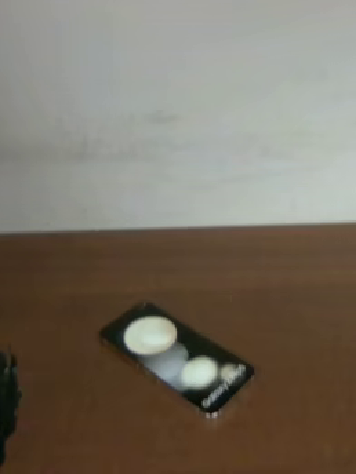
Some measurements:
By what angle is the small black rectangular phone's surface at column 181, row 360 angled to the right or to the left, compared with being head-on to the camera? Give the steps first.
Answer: Normal (right, down, forward): (-0.06, -0.83, -0.55)
Result: left by 5°
